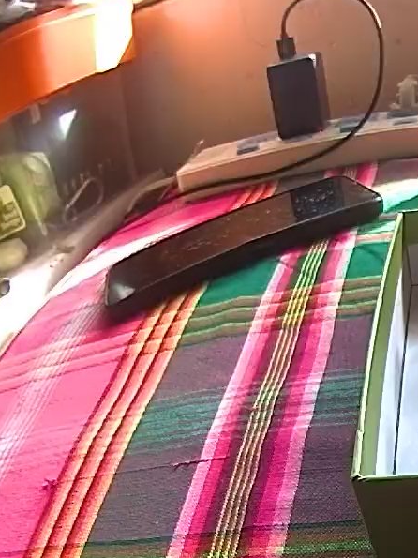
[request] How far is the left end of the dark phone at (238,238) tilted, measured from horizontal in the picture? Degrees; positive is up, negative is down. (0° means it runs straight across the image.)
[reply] -22
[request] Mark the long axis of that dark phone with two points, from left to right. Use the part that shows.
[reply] (103,300) and (378,190)
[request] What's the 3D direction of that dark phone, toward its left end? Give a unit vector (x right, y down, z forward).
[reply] (-0.93, 0.37, -0.03)
